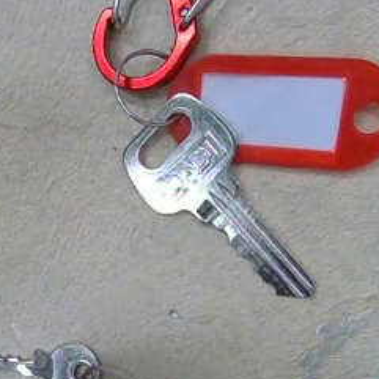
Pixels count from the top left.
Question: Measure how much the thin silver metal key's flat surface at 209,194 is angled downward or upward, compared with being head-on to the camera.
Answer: 5 degrees down

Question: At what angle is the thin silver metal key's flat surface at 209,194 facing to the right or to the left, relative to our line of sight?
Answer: 13 degrees left

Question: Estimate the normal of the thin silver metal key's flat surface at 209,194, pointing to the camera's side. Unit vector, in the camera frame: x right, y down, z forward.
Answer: (-0.26, 0.08, -0.96)

